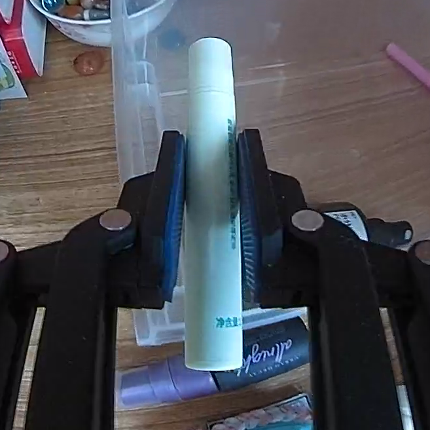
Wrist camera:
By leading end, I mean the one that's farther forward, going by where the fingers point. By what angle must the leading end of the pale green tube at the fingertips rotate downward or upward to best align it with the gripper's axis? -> turn it 41 degrees downward
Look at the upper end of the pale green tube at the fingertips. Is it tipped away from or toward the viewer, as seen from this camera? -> away from the viewer
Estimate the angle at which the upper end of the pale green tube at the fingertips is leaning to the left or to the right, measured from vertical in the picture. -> 0 degrees
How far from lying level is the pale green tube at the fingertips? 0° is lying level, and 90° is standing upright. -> 10 degrees
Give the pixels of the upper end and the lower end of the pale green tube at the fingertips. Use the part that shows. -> (x=211, y=37) and (x=213, y=371)
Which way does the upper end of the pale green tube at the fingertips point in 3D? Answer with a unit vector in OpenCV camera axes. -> [-0.01, -0.99, 0.16]
